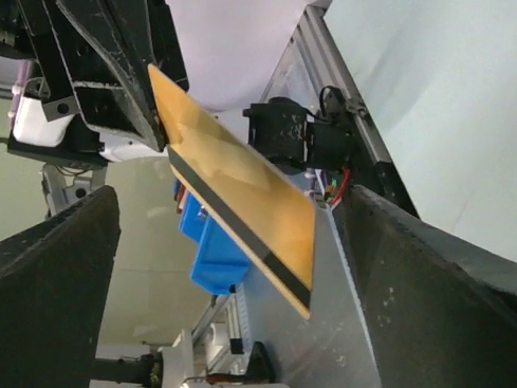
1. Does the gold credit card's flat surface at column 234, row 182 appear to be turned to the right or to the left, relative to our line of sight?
To the left.
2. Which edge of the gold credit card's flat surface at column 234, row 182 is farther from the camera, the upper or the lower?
The lower edge.
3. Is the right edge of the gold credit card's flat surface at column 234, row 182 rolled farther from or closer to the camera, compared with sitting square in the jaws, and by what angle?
56 degrees closer to the camera.
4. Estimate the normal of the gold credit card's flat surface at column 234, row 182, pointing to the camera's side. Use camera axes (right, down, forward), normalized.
[-0.81, 0.31, -0.50]
